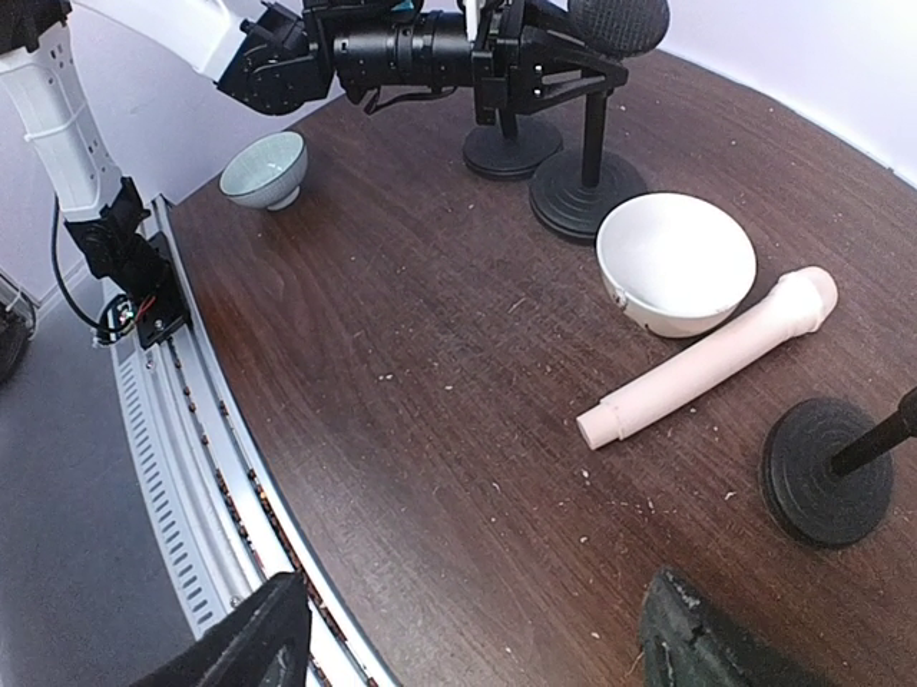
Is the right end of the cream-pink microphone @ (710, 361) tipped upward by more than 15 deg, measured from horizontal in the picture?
Yes
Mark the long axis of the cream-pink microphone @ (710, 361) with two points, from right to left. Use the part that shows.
(833, 280) and (582, 434)
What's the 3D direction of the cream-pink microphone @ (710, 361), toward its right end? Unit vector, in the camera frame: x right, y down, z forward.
x=0.89, y=-0.45, z=-0.03
